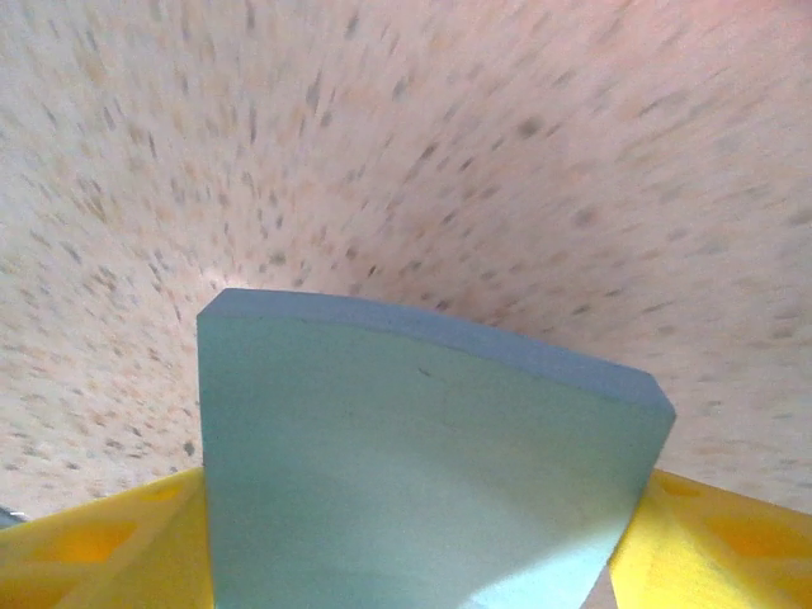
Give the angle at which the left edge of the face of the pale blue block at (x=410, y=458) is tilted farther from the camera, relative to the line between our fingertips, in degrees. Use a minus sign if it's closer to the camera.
3
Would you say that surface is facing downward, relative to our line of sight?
yes
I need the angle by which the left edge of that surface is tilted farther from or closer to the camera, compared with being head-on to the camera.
farther from the camera by 4°
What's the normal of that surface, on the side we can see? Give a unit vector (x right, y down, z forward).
x=-0.06, y=0.31, z=-0.95
